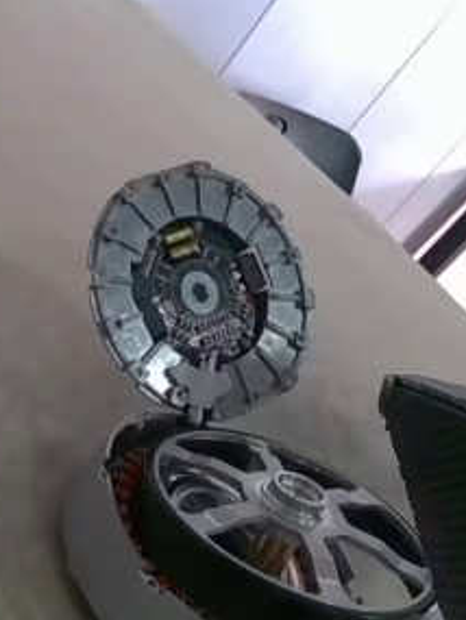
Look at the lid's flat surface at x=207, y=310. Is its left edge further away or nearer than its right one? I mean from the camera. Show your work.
Normal (right, down, forward): (0.50, -0.11, -0.86)
Result: Nearer

